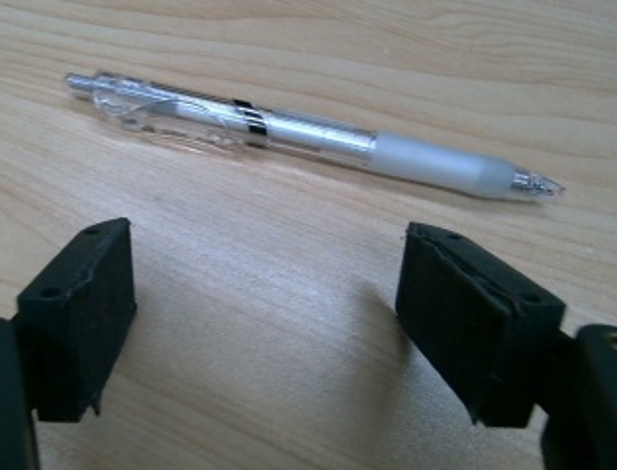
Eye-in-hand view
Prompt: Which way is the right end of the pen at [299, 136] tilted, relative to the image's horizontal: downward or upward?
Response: Down.

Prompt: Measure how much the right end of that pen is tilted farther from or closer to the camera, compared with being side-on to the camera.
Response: Farther by 1°.

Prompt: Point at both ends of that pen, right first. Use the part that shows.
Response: [563, 191] and [64, 89]

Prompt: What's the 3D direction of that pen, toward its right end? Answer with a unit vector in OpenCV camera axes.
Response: x=0.97, y=0.22, z=0.08

